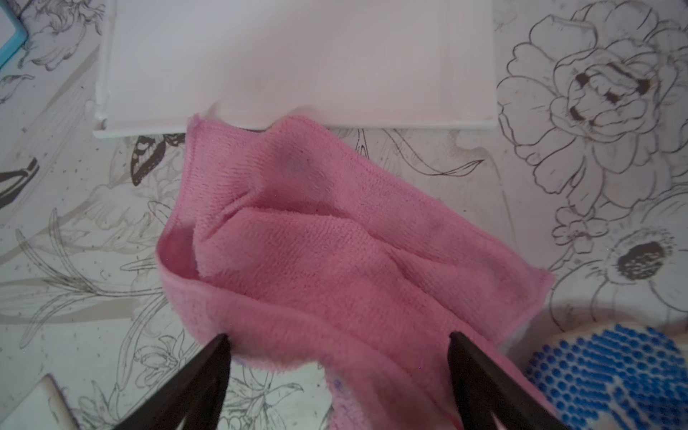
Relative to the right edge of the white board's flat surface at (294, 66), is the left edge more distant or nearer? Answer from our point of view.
more distant
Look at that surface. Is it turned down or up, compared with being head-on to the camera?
up
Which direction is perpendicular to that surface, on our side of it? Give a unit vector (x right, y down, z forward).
(-0.09, -0.09, -0.99)
